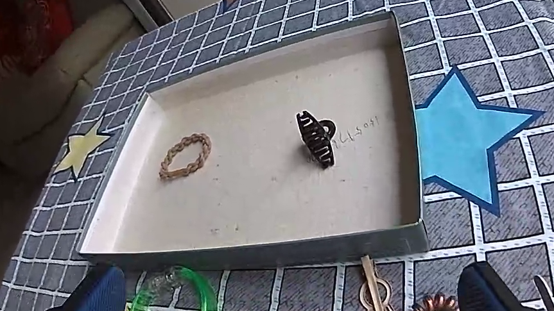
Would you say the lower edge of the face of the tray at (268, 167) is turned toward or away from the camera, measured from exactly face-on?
Toward
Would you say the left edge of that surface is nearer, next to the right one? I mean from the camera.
No
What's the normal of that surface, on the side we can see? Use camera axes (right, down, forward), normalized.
x=-0.45, y=-0.59, z=-0.67
